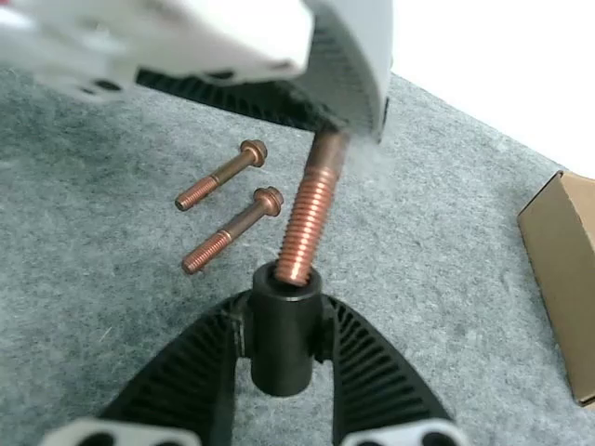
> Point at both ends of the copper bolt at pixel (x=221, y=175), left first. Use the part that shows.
(x=176, y=206) and (x=265, y=145)
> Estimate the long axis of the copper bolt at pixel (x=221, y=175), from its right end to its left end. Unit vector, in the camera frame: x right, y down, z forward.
(-0.57, 0.55, -0.62)
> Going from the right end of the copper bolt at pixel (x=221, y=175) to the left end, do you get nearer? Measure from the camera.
Yes.
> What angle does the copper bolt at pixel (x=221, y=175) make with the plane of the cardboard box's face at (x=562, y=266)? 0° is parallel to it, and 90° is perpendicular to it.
27 degrees.
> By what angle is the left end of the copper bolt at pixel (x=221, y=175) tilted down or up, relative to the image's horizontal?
35 degrees down.
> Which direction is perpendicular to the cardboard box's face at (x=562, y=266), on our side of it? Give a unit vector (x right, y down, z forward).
(-0.96, -0.25, -0.09)
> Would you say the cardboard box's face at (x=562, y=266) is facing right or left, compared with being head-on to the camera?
Left.
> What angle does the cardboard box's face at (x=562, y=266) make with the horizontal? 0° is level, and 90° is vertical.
90 degrees.
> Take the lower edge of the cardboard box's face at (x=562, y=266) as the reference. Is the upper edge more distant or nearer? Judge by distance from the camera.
More distant.
